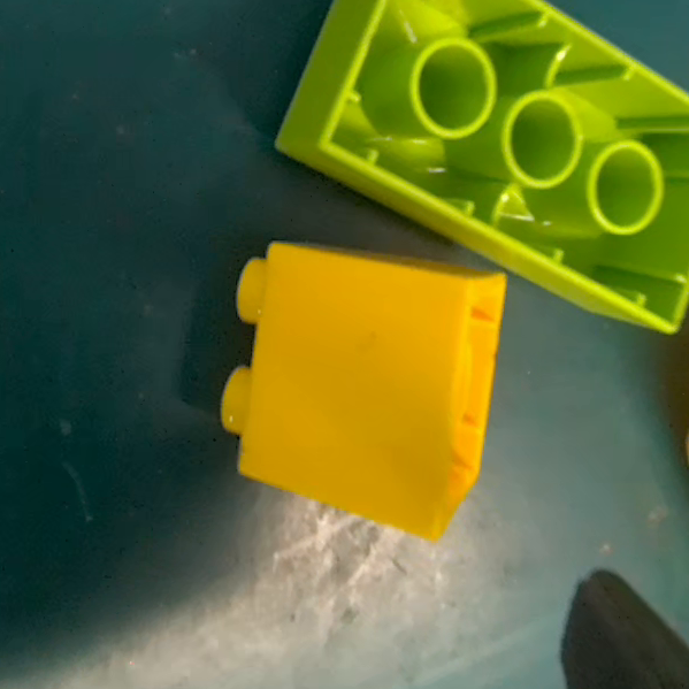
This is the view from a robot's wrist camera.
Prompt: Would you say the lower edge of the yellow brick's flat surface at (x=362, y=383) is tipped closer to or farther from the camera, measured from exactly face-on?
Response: farther

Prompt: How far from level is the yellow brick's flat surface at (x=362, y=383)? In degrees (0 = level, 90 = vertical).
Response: 39 degrees

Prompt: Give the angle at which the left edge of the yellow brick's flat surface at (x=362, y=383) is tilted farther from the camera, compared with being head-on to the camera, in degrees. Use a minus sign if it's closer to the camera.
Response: 13

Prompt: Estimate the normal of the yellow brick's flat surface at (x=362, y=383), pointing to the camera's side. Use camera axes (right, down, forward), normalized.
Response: (-0.25, 0.13, -0.96)

